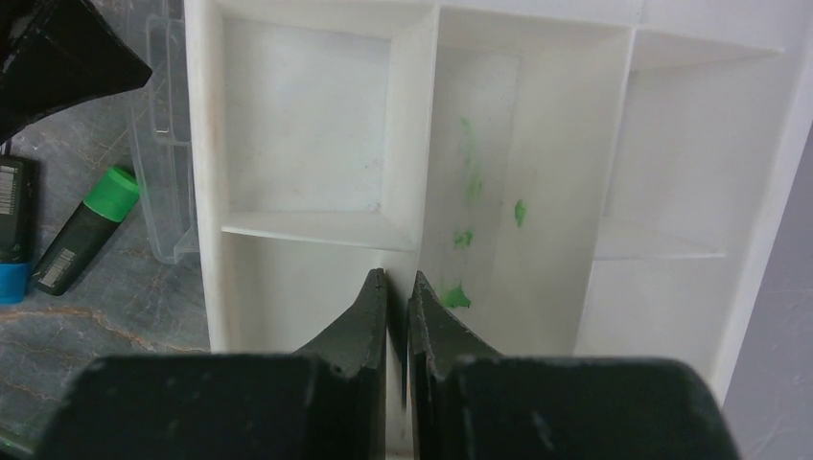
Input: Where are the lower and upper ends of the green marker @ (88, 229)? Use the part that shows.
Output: (42, 291) and (129, 173)
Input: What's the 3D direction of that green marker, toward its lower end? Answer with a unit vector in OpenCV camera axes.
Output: (-0.62, 0.78, 0.06)
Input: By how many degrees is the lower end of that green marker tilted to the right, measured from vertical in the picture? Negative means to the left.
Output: -36
